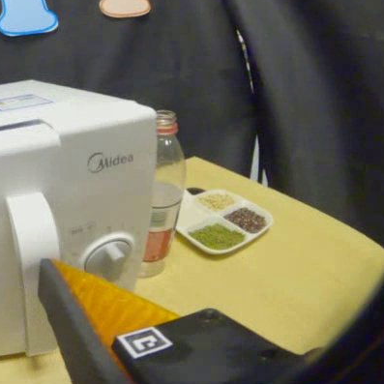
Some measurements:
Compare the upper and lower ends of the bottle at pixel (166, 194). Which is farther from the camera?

lower

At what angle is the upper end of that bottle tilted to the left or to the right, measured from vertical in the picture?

7 degrees right

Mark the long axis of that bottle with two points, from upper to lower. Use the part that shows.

(169, 110) and (150, 278)

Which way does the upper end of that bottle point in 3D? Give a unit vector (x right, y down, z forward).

x=0.09, y=-0.90, z=-0.42

